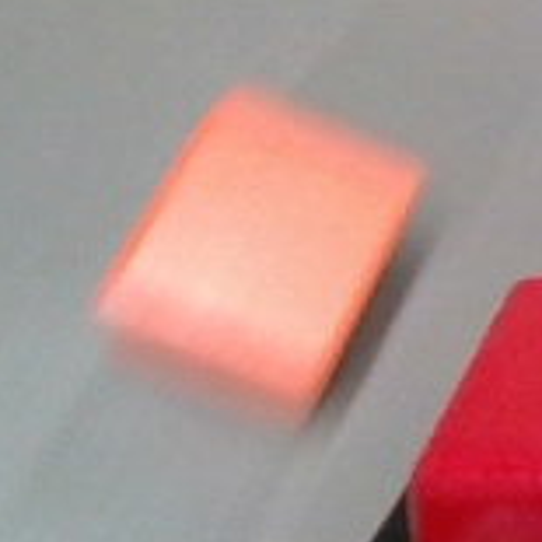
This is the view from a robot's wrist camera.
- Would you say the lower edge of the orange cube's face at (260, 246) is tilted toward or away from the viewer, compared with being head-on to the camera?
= toward the viewer
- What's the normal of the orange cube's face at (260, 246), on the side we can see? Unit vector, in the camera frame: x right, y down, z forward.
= x=0.09, y=-0.26, z=-0.96
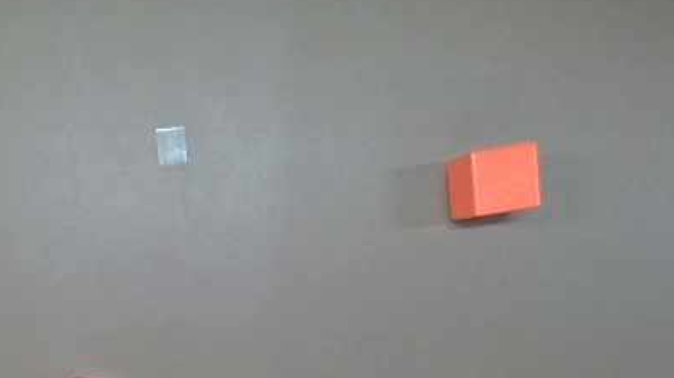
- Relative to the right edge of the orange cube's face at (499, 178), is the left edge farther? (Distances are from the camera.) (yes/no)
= no
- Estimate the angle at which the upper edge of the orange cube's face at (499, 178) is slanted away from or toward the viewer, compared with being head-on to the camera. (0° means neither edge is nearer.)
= away from the viewer by 2 deg
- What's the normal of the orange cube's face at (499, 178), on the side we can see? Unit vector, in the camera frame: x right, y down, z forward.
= x=0.21, y=-0.05, z=-0.98
